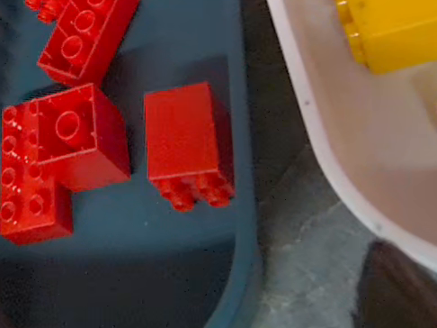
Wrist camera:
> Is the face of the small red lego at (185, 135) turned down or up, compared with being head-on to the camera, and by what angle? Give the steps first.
Normal (right, down, forward): x=-0.28, y=-0.33, z=-0.90
Result: 23 degrees up
